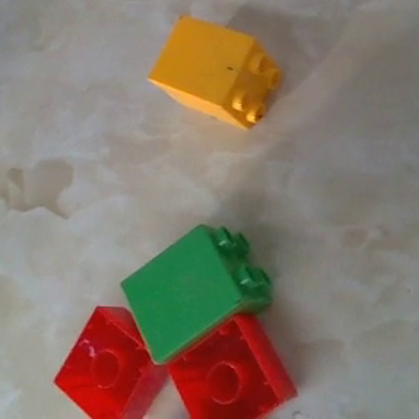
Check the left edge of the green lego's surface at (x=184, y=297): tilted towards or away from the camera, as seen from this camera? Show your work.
Normal (right, down, forward): (-0.40, -0.18, -0.90)
Result: Away

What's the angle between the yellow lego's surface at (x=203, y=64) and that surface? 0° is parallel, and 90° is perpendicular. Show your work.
Normal (right, down, forward): (-0.40, -0.18, -0.90)
Other normal: (-0.40, -0.18, -0.90)
Result: 0 degrees

